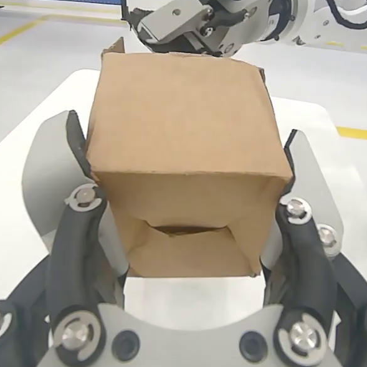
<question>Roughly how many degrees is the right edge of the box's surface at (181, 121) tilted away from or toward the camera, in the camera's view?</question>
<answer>Away from the camera by 3°</answer>
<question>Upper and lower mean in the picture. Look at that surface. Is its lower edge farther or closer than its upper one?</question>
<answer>Closer</answer>
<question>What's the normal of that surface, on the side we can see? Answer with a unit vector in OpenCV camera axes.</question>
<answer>(0.04, -0.57, -0.82)</answer>
